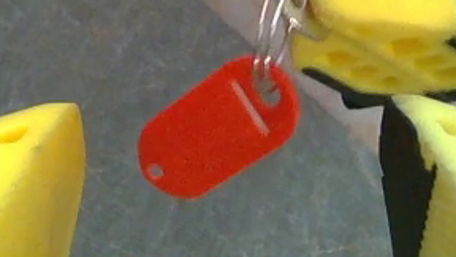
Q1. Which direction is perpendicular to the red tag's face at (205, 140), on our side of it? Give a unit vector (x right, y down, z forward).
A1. x=-0.18, y=0.38, z=-0.91

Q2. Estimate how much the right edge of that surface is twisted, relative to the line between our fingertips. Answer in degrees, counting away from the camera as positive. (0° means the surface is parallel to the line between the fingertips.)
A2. -9

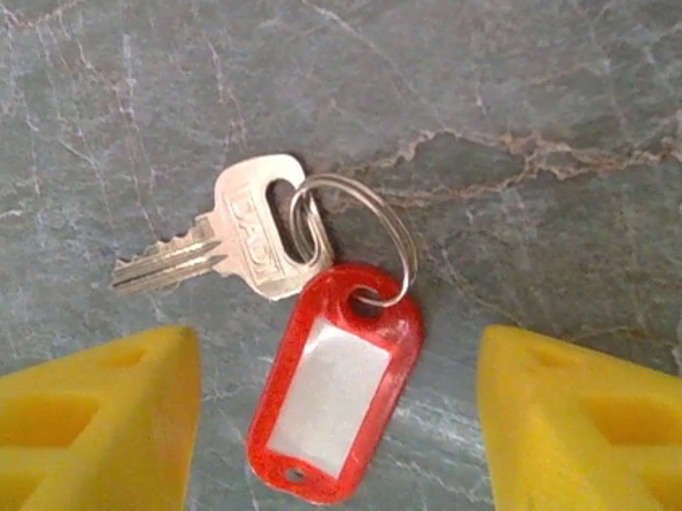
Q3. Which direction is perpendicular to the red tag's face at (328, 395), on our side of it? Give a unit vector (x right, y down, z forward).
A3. x=-0.36, y=0.36, z=-0.86

